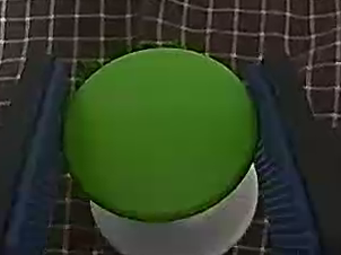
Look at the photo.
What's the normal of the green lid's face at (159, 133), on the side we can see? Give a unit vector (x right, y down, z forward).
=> [-0.10, -0.37, -0.92]
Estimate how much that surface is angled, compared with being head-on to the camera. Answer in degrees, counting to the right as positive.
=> -7
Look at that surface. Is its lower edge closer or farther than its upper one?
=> Closer
